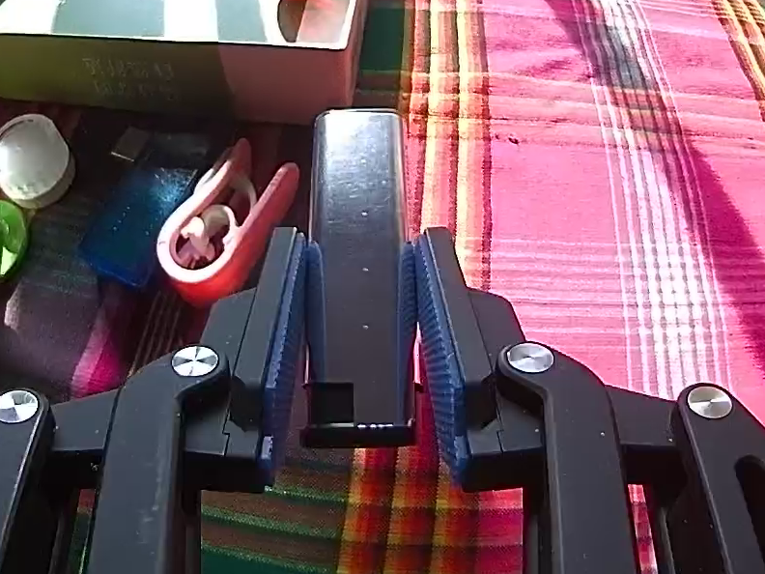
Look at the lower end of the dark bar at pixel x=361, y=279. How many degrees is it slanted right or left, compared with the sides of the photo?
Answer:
1 degree right
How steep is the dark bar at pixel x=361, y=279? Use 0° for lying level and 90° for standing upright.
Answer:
3 degrees
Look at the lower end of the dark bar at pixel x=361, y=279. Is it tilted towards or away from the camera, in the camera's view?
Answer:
towards
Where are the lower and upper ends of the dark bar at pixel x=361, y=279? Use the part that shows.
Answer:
x=365, y=448 and x=357, y=109
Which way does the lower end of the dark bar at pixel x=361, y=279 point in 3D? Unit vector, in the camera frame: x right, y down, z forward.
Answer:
[0.04, 0.93, -0.36]
